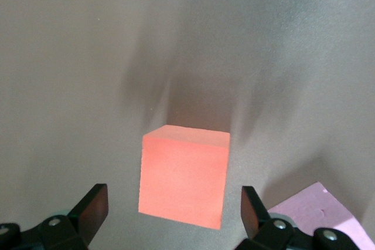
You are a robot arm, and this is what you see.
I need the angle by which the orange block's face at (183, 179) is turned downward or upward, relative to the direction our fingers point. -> 0 deg.
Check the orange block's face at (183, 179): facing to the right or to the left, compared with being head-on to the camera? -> To the left.
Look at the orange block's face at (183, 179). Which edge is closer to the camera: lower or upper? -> The upper edge.
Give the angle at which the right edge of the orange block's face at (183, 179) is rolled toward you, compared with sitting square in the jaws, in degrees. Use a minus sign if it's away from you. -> 11
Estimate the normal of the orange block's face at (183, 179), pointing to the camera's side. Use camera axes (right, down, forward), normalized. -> [-0.20, 0.15, -0.97]
